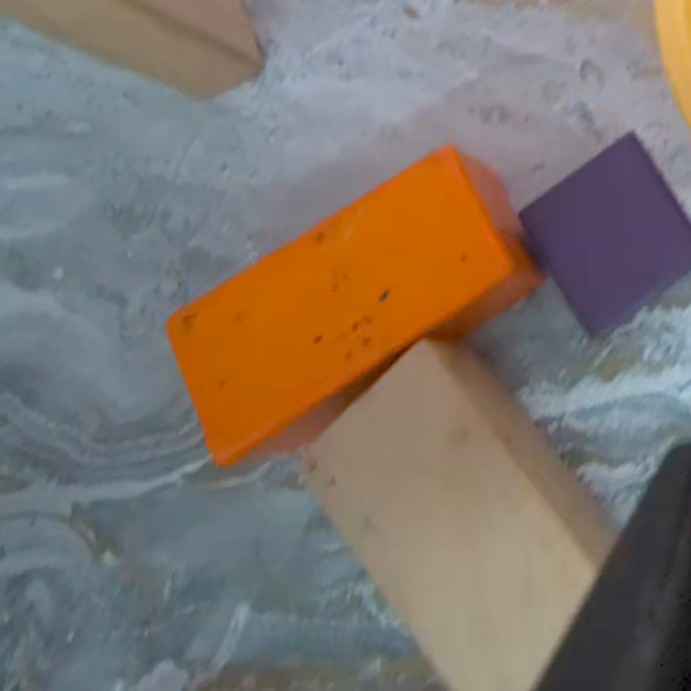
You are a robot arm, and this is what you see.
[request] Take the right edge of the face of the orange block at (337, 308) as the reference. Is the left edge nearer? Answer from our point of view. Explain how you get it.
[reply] Normal (right, down, forward): (-0.39, -0.03, -0.92)
Result: no
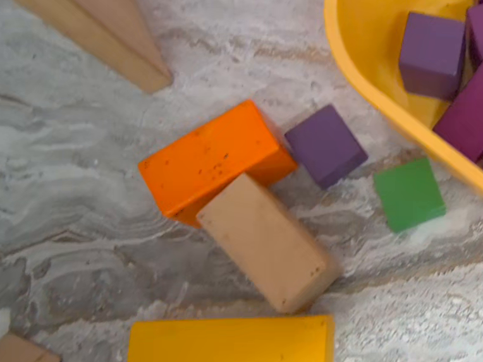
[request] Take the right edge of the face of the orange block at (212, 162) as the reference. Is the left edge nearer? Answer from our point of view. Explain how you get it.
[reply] Normal (right, down, forward): (-0.42, -0.27, -0.87)
Result: no
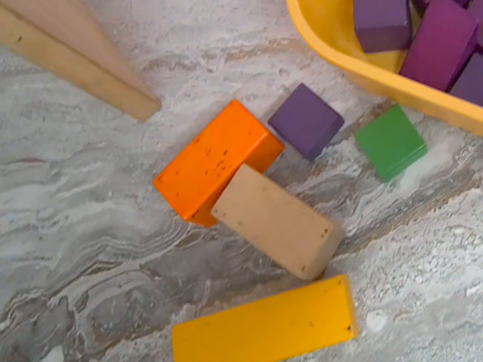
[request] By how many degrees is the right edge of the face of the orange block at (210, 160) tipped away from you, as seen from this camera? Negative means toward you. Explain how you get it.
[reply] Normal (right, down, forward): (-0.39, -0.21, -0.90)
Result: -27
